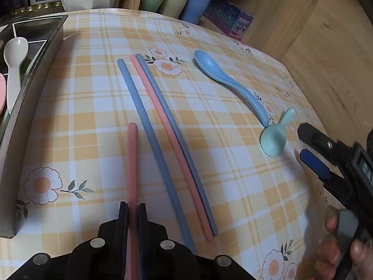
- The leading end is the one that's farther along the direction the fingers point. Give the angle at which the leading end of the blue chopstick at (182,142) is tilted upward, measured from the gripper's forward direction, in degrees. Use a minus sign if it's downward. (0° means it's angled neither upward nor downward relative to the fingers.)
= 50
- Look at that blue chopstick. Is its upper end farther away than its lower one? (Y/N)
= Y
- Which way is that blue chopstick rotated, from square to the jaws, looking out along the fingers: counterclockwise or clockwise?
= counterclockwise
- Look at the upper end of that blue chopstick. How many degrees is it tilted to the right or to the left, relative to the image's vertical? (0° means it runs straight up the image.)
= 23° to the left
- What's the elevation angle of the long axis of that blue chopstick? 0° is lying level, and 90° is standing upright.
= 0°
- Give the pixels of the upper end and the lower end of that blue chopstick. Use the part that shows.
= (137,53) and (216,235)
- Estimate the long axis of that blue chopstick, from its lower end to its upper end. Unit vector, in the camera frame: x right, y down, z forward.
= (-0.38, -0.84, 0.40)
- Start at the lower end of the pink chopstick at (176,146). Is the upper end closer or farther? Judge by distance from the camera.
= farther
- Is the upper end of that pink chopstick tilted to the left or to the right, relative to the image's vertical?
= to the left
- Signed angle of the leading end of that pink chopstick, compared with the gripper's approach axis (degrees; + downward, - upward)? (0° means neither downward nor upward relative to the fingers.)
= -50
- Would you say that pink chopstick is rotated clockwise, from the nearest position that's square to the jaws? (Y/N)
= N
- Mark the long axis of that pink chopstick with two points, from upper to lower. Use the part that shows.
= (132,54) and (211,241)
